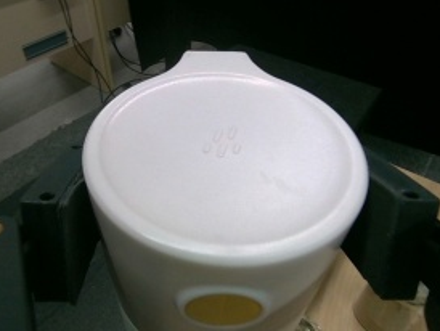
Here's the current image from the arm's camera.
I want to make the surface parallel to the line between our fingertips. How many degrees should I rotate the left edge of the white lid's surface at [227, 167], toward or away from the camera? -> turn it away from the camera by 2 degrees
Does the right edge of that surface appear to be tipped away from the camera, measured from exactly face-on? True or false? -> true
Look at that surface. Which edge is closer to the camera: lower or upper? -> lower
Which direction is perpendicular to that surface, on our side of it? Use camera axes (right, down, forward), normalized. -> (0.12, -0.64, -0.76)
